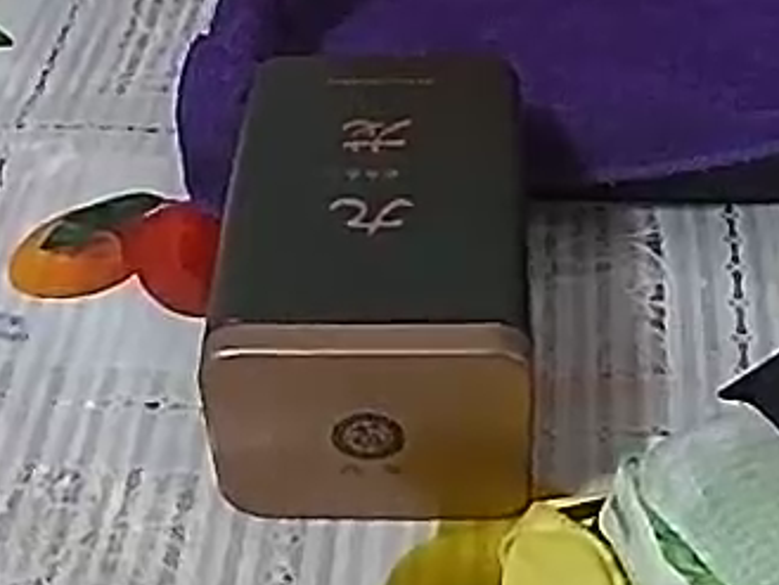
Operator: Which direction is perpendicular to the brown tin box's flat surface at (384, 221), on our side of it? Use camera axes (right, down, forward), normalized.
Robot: x=-0.04, y=-0.71, z=-0.70
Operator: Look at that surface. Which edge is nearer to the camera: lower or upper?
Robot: lower
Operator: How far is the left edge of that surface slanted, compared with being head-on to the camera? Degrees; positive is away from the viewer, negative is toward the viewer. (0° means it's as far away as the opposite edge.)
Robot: 4
